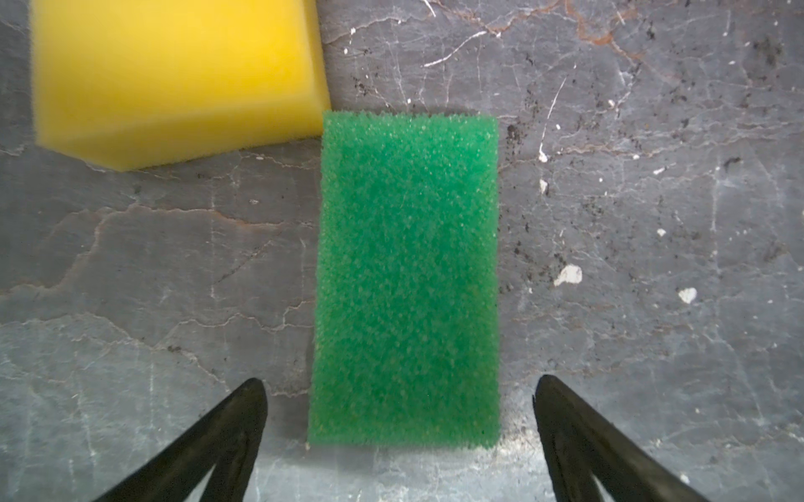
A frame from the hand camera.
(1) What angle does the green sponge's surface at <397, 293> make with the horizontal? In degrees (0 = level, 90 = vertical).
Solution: 2°.
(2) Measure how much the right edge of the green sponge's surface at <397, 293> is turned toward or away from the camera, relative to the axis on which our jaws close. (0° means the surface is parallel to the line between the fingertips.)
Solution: 0°.
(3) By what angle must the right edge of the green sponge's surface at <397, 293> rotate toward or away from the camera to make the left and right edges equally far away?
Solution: 0°.
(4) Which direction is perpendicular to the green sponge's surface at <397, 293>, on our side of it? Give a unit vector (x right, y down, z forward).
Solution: (0.02, -0.03, -1.00)
